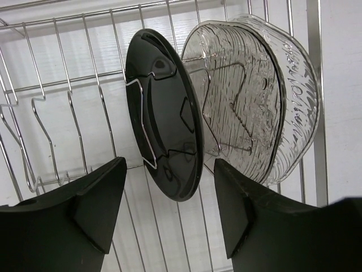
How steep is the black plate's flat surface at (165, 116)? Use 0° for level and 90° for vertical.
63°.
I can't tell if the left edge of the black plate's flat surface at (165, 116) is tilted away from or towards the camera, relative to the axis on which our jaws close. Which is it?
Away.
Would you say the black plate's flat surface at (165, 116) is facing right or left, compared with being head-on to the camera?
Left.
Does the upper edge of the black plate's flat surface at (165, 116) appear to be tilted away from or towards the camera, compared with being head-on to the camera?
Towards.
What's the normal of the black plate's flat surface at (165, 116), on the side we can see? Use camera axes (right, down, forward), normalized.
(-0.83, 0.24, -0.51)
